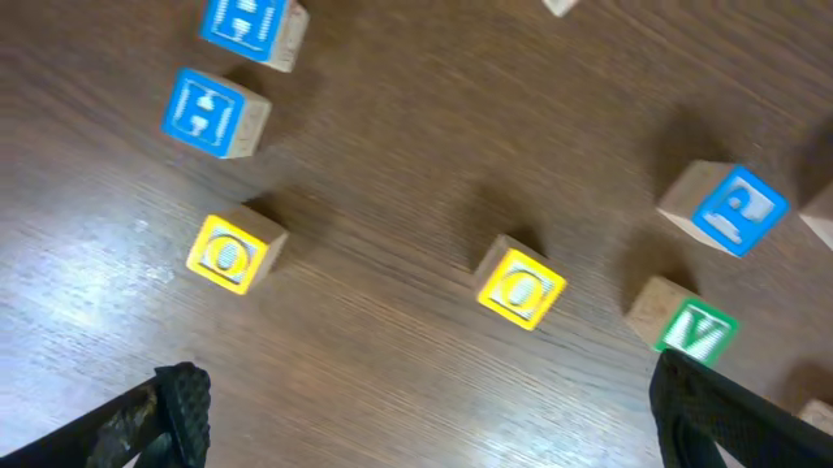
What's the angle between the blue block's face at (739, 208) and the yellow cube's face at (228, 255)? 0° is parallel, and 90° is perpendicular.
0 degrees
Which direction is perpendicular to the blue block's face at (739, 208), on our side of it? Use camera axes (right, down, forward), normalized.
x=-0.04, y=0.21, z=-0.98
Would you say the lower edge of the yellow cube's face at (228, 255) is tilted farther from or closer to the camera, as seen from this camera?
farther
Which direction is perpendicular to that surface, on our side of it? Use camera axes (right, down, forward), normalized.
x=-0.04, y=0.21, z=-0.98
